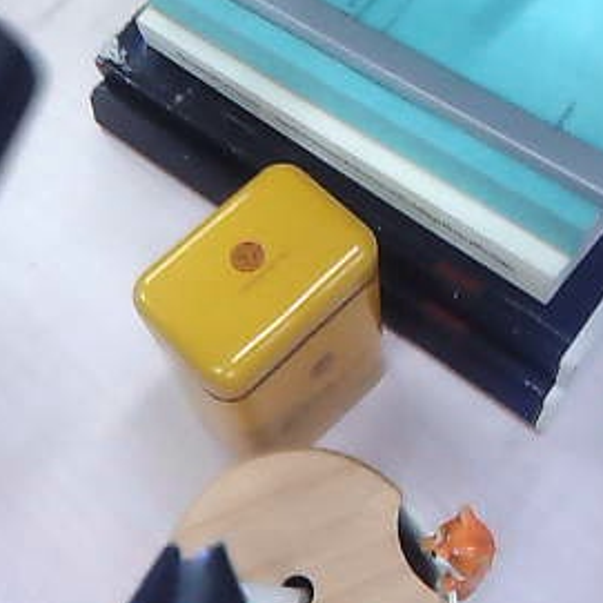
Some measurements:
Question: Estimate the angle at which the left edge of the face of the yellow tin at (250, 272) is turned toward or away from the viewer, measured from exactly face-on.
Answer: 9° away

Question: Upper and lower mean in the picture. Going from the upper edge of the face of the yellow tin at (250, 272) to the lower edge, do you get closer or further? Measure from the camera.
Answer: closer

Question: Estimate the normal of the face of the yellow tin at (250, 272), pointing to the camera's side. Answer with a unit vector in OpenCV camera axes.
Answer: x=-0.10, y=-0.38, z=-0.92

